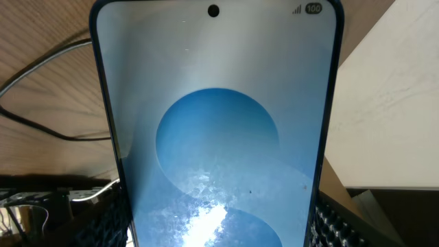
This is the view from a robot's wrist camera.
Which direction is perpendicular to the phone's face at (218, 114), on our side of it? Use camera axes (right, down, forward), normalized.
[-0.06, 0.32, -0.95]
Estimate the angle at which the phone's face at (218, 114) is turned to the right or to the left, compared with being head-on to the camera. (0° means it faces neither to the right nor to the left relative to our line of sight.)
4 degrees to the left
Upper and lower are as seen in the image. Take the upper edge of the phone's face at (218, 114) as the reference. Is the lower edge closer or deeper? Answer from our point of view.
deeper
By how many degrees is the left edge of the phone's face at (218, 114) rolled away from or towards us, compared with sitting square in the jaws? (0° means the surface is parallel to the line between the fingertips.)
3 degrees away from us
